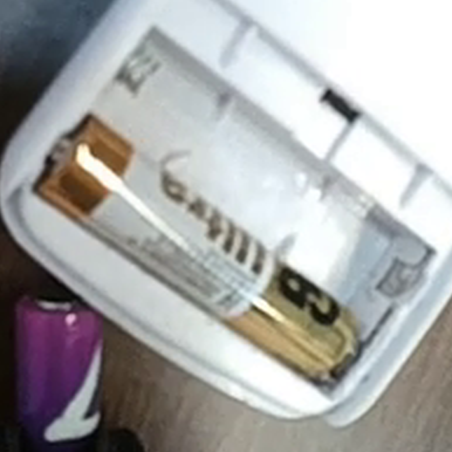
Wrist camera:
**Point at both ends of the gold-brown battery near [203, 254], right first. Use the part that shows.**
[352, 362] and [56, 145]

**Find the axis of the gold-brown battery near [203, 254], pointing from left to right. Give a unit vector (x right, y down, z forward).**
x=0.74, y=0.56, z=0.38

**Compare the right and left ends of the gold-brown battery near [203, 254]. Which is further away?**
right

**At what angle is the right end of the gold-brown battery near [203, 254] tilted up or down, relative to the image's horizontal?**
down by 36 deg

